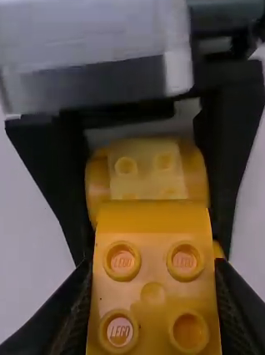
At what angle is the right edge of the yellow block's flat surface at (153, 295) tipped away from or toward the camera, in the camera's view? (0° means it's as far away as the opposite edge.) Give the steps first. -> Normal (right, down, forward): x=-0.08, y=-0.42, z=-0.90
Result: Toward the camera by 1°.
